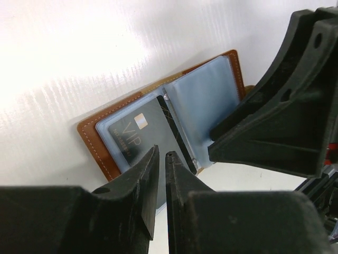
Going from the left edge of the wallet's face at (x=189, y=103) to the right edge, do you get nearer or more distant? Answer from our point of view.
more distant
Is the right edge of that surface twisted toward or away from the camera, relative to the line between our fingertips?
away
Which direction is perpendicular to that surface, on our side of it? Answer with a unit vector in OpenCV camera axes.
[0.46, 0.13, -0.88]
